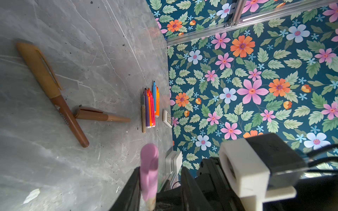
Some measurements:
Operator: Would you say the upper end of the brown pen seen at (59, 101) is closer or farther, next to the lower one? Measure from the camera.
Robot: Closer
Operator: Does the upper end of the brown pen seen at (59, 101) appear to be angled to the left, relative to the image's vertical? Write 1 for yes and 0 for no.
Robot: 1
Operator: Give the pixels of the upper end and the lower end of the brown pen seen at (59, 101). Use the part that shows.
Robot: (24, 42) and (86, 147)
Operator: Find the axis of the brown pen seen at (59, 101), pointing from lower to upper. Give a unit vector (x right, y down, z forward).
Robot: x=-0.18, y=-0.89, z=-0.43
